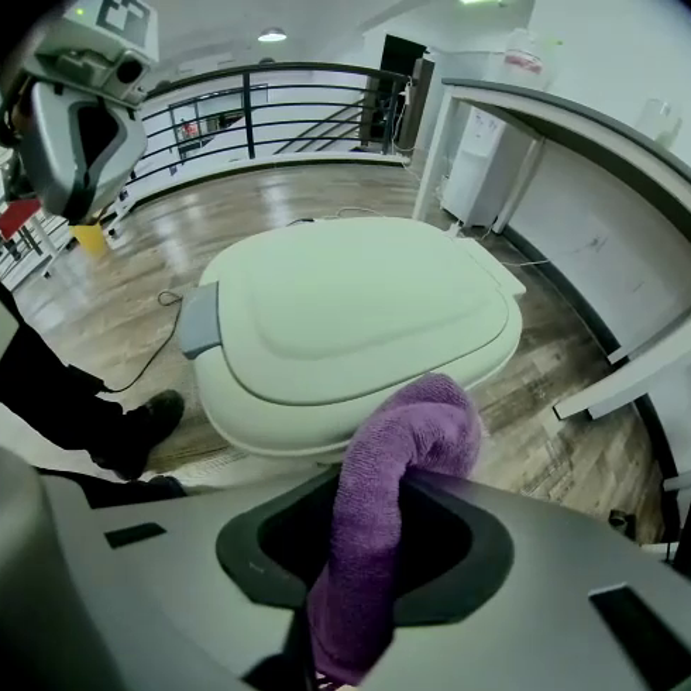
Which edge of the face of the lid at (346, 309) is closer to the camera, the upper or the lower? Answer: lower
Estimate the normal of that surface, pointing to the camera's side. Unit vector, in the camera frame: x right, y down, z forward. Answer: (0.05, -0.55, -0.83)
